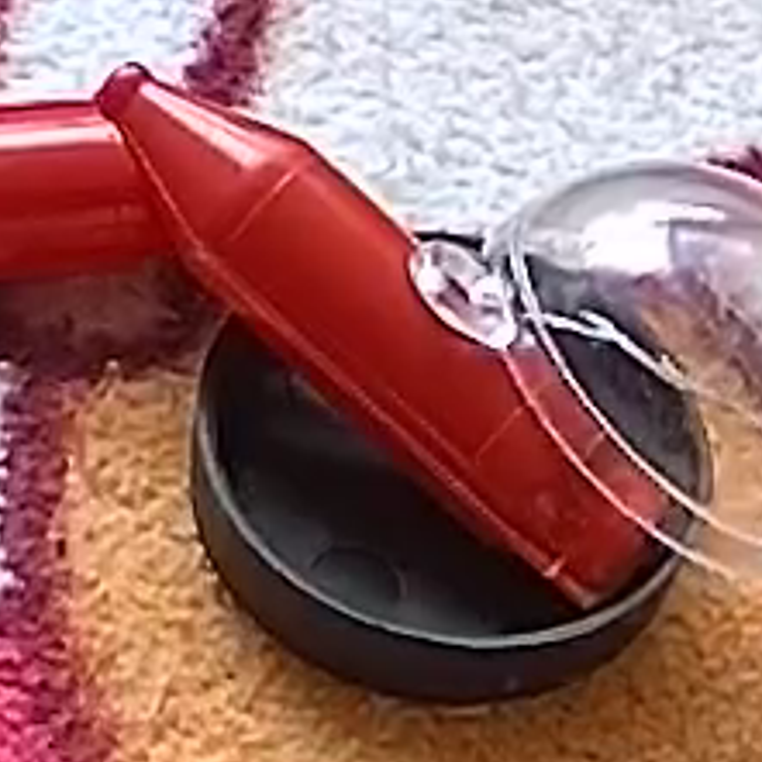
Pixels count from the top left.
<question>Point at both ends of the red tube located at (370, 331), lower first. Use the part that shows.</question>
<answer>(623, 590) and (116, 72)</answer>
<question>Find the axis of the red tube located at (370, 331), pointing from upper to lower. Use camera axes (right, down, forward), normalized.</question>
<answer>(0.69, 0.71, -0.10)</answer>
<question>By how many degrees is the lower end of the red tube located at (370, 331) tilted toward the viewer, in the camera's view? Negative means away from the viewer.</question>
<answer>7</answer>
